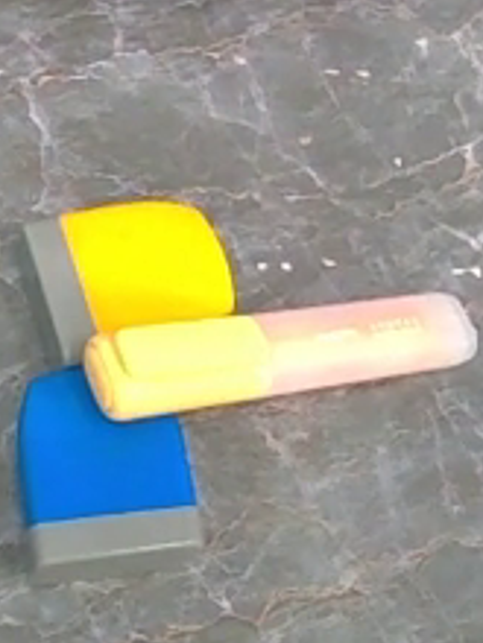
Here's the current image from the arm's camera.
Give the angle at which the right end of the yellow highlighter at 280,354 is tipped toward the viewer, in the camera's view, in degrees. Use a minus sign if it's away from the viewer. -35
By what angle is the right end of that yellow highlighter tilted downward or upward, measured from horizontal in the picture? 8 deg upward
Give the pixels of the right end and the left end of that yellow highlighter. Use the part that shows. 475,327 and 85,382
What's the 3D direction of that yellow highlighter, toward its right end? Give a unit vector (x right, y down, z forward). x=0.84, y=-0.10, z=0.54
